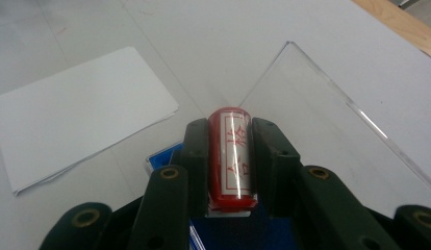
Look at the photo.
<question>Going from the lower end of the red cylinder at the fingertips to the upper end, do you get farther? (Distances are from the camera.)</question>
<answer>Yes.</answer>
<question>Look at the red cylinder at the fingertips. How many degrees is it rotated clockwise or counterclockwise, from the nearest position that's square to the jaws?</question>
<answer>0 degrees.</answer>
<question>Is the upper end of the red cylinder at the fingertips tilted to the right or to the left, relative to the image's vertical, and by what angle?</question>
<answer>2 degrees left.</answer>
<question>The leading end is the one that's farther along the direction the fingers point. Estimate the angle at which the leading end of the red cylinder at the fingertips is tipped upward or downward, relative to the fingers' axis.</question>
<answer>49 degrees up.</answer>
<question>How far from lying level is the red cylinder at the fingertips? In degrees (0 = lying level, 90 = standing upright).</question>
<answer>5 degrees.</answer>
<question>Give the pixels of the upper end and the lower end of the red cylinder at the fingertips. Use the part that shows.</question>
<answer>[228, 107] and [232, 212]</answer>
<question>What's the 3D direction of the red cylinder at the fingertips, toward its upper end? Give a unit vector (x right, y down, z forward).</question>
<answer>(-0.01, -0.92, 0.40)</answer>
